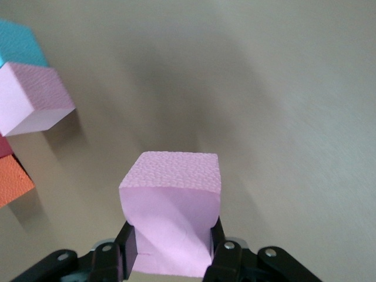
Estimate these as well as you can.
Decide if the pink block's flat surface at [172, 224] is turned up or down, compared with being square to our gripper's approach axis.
Down.
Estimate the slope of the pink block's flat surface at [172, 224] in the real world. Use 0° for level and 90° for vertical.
14 deg.
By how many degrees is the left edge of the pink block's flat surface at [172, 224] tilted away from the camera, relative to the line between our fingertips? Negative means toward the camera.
4
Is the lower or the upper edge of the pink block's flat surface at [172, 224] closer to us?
Upper.
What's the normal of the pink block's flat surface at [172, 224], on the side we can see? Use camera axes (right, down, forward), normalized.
x=-0.07, y=0.27, z=-0.96
